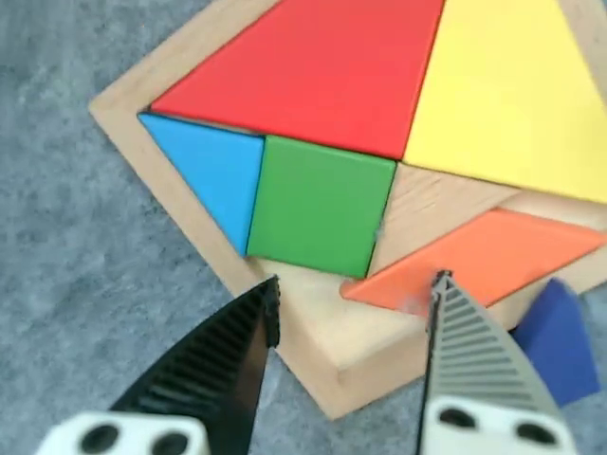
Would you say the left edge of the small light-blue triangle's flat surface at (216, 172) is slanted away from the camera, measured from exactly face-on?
yes

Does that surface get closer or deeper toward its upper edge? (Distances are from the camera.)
closer

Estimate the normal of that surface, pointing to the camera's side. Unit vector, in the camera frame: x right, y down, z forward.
(-0.07, 0.30, -0.95)

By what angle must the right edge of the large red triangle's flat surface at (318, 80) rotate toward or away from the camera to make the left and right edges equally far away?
turn it away from the camera by 2 degrees

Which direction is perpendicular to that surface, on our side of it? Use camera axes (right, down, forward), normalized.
(-0.07, 0.28, -0.96)

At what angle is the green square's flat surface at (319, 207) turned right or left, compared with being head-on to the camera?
left by 3 degrees

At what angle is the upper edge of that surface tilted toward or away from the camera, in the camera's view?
toward the camera by 14 degrees

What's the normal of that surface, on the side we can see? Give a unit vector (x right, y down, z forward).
(-0.08, 0.29, -0.95)

